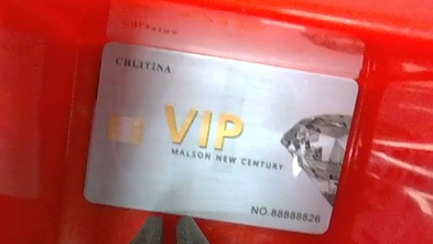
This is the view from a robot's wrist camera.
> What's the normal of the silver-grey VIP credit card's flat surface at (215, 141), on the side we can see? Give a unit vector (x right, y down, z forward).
x=0.07, y=0.06, z=-1.00
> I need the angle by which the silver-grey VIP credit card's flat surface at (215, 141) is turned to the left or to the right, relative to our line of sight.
4 degrees right
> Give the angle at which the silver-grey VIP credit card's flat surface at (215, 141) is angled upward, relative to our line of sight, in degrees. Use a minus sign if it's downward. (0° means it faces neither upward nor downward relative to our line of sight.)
-6
